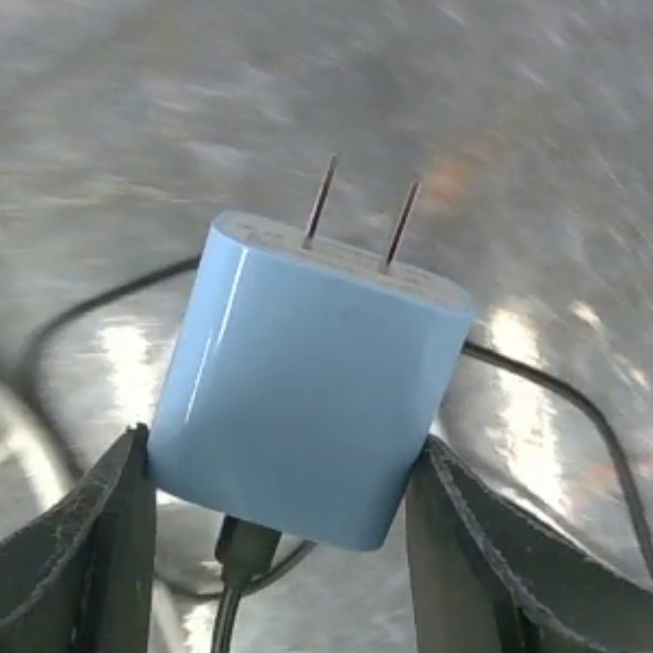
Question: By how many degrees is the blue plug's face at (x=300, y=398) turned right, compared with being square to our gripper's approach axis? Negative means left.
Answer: -1

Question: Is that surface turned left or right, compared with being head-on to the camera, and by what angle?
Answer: 0°

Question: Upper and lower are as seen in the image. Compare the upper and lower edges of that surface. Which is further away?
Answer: The lower edge

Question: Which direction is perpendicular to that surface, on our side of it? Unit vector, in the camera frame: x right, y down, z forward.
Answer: (0.03, 0.23, -0.97)

